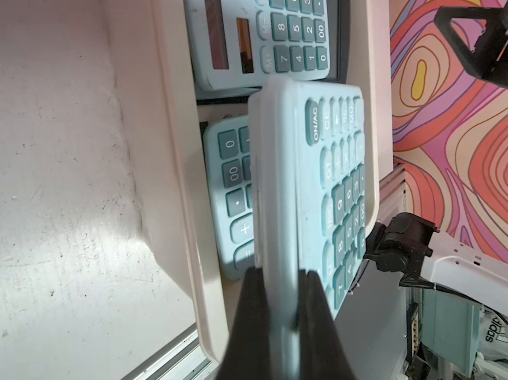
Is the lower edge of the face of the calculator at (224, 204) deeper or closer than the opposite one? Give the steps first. Normal (right, down, forward): (0.46, 0.27, -0.85)
Result: Deeper
